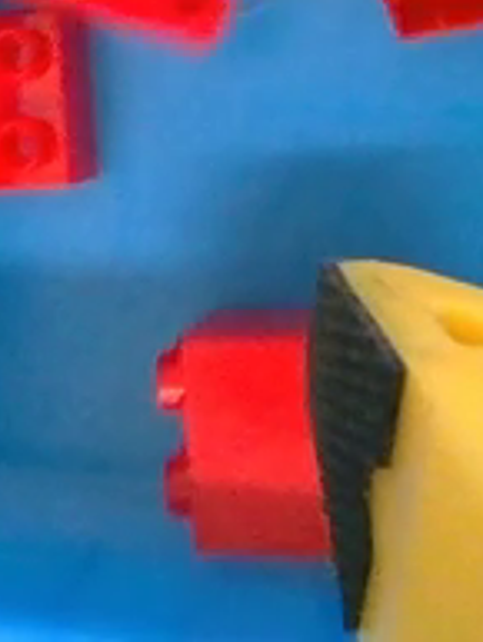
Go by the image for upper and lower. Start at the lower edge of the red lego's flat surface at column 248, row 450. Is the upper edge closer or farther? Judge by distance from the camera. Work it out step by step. Normal (right, down, forward): [-0.16, 0.13, -0.98]
Result: Closer.
